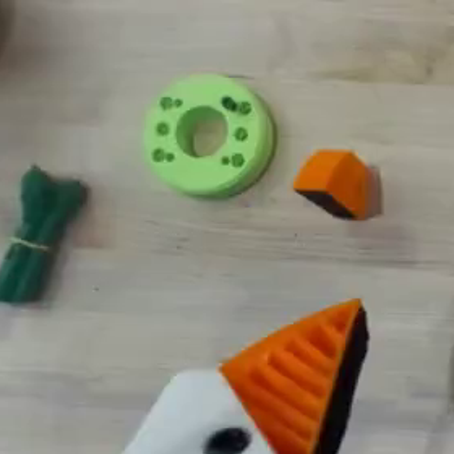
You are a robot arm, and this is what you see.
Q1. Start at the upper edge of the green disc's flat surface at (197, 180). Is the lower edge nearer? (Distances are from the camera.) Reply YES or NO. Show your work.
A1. Normal (right, down, forward): (-0.44, -0.19, -0.87)
Result: YES

